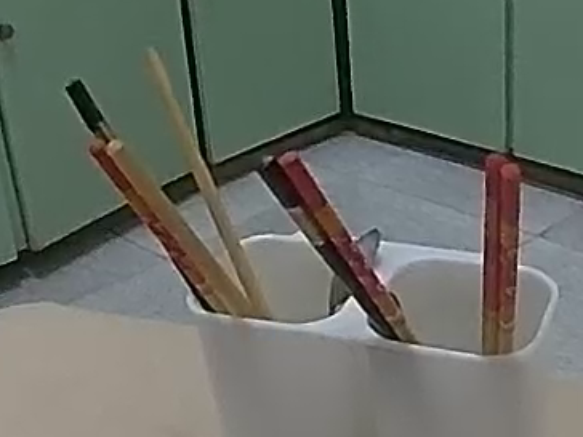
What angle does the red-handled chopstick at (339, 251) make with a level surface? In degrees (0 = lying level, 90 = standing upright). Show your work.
Ends: upper (271, 156); lower (408, 346)
Axis, lower to upper (right, down, forward): (-0.48, -0.64, -0.60)
Up: (-0.09, -0.90, -0.42)
Result: 61 degrees
